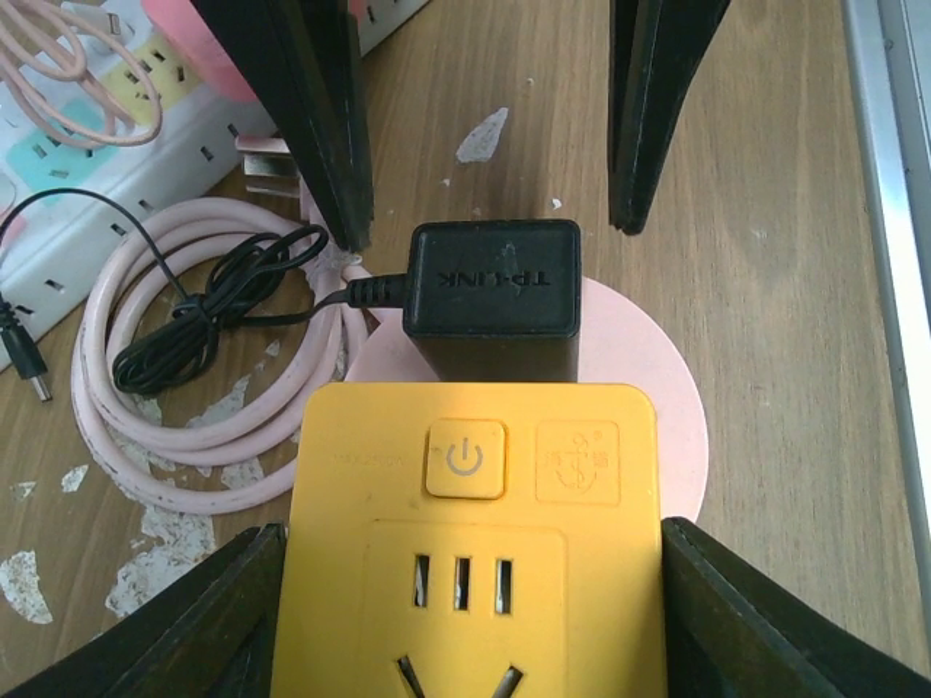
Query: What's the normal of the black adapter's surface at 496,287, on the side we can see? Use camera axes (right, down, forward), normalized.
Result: [-0.15, -0.30, -0.94]
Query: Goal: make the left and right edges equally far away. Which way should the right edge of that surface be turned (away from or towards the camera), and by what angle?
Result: Turn it away from the camera by 6°.
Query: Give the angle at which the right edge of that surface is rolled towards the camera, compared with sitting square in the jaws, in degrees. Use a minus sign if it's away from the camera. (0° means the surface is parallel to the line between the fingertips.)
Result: 8
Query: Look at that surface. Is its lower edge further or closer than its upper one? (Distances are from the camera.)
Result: Closer.
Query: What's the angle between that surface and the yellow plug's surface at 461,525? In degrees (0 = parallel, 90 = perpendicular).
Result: 1°.
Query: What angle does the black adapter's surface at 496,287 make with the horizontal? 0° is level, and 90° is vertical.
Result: 3°.
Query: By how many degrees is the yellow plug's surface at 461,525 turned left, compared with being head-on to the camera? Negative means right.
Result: 8
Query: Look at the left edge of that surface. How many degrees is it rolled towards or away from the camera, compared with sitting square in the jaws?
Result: Away by 7°.
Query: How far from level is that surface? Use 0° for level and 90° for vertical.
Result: 2°.
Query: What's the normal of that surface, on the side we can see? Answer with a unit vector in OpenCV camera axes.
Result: [-0.13, -0.31, -0.94]
